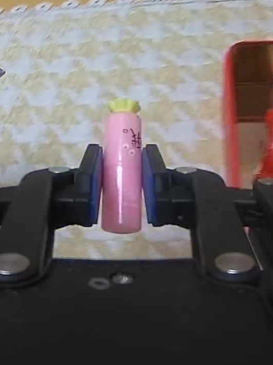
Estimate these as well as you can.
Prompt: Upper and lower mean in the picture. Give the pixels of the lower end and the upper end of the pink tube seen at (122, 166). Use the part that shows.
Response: (118, 233) and (127, 99)

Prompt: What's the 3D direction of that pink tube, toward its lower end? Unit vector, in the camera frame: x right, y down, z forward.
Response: (-0.04, 0.90, -0.44)

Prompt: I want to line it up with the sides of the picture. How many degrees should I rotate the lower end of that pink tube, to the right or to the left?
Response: Turn it right by 4°.

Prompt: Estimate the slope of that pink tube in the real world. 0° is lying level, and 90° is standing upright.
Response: 0°.

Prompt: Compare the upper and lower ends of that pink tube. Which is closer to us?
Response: Lower.

